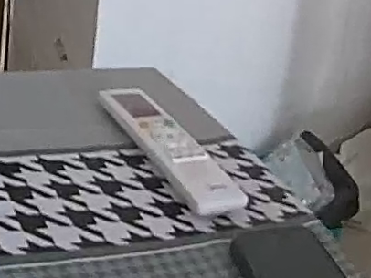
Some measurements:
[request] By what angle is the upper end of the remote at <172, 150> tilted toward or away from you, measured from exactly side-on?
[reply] 47 degrees away.
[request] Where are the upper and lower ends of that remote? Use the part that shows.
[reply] <107, 82> and <233, 220>
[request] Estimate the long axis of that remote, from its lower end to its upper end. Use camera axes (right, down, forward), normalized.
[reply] (-0.52, -0.47, 0.71)
